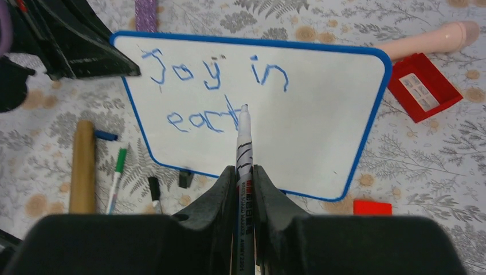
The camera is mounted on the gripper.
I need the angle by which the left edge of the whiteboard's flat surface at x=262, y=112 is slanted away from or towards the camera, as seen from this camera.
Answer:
away from the camera by 16°
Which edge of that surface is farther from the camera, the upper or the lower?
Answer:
the lower edge
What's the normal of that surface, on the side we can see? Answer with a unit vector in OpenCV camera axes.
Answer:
(-0.30, 0.60, -0.74)
